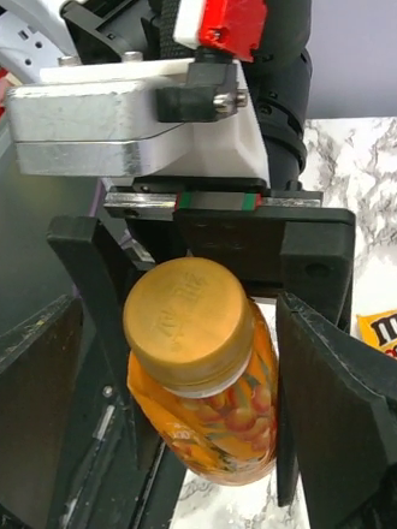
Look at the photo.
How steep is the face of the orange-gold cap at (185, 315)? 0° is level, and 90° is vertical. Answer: 5°.
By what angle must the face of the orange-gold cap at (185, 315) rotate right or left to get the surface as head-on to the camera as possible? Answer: Turn it 17° right.
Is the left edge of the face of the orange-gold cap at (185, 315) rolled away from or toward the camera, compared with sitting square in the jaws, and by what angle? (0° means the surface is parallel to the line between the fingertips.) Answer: 14° away.
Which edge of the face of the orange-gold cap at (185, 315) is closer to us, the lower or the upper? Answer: Lower.
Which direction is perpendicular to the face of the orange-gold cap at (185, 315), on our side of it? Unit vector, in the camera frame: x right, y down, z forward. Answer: (-0.24, -0.52, -0.82)
